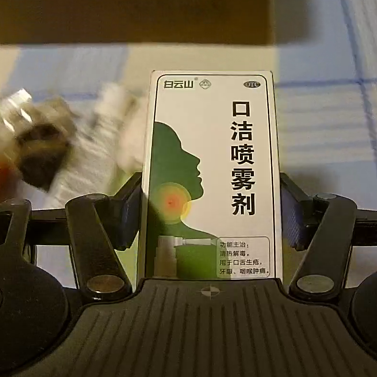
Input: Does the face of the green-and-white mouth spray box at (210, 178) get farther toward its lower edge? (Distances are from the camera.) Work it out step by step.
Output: Normal (right, down, forward): x=-0.07, y=-0.24, z=-0.97
Result: no
